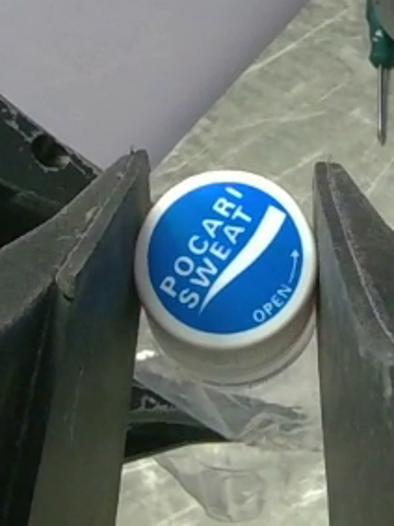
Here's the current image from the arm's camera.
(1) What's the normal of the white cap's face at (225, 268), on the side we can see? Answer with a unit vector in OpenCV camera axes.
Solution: [-0.10, -0.33, -0.94]
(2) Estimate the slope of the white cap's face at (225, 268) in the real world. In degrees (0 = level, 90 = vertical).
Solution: 25°.
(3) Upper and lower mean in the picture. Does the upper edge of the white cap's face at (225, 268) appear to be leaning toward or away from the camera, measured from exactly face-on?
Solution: Away.
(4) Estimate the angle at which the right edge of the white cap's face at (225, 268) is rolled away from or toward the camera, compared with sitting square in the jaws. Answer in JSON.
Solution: {"direction": "toward", "degrees": 2}
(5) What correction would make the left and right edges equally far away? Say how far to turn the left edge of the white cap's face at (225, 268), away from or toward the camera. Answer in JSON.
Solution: {"turn": "toward", "degrees": 4}
